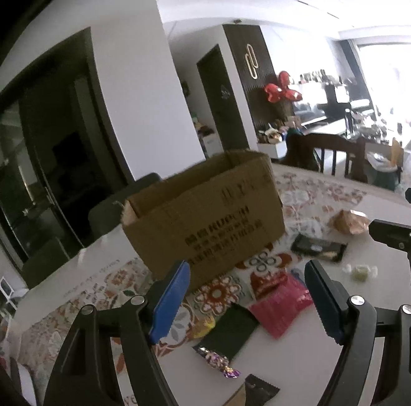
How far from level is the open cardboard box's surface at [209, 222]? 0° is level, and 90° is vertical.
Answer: 90 degrees
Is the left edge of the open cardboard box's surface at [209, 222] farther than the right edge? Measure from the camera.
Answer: No
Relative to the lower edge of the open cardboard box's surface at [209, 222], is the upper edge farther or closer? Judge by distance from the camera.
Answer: Closer
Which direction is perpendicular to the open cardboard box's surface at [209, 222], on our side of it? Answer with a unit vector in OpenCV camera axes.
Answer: [0.32, 0.30, -0.90]
